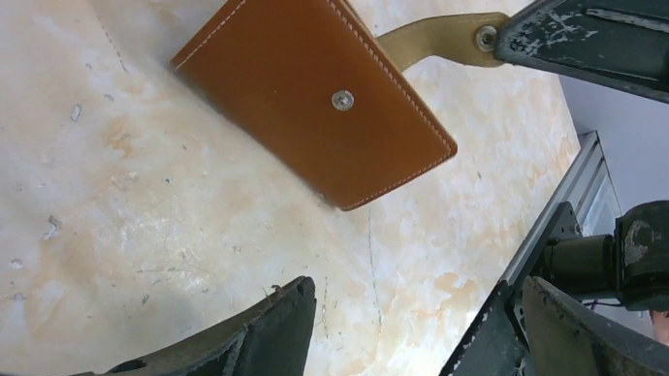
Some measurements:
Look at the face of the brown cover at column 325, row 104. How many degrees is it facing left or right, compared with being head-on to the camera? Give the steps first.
Normal (right, down, forward): x=-0.20, y=0.68, z=-0.71
Result: 15 degrees left
